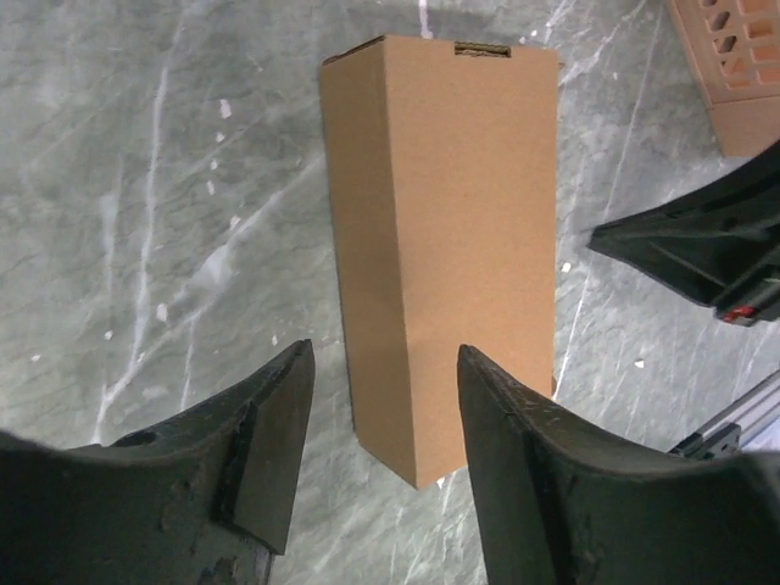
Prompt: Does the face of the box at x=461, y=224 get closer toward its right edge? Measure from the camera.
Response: No.

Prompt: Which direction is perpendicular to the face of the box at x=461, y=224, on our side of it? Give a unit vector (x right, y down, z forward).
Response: x=0.55, y=0.17, z=-0.82

